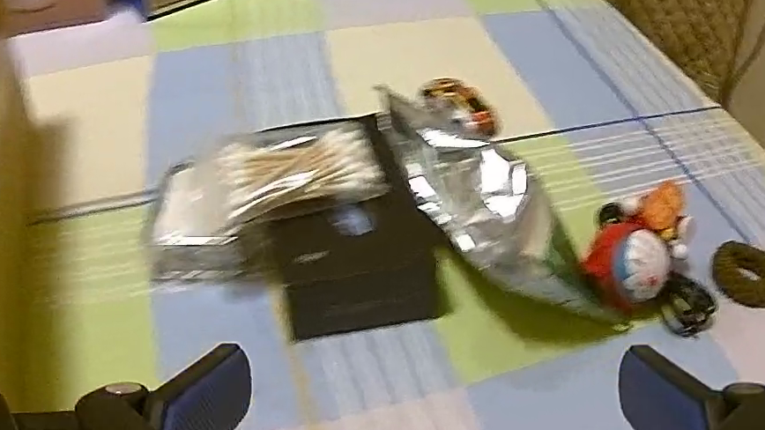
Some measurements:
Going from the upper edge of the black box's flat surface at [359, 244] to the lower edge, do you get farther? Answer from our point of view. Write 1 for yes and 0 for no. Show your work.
Normal (right, down, forward): [0.05, -0.68, -0.73]
Result: 0
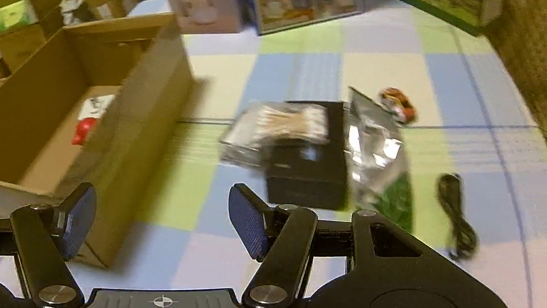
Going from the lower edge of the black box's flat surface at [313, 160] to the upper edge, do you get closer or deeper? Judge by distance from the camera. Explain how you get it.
Normal (right, down, forward): [-0.07, -0.69, -0.72]
Result: Deeper.
